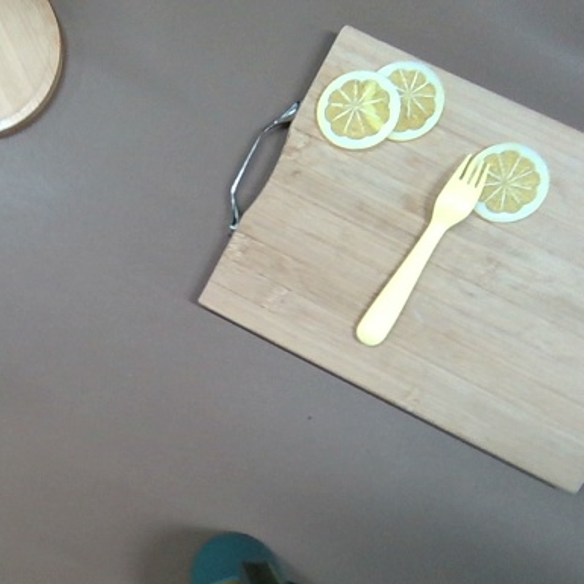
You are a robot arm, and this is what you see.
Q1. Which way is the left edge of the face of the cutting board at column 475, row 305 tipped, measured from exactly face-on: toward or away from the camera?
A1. Toward.

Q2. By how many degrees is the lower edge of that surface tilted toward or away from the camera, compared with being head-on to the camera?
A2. 0 degrees.

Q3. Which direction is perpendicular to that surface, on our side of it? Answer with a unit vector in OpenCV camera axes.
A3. x=0.17, y=-0.04, z=-0.98

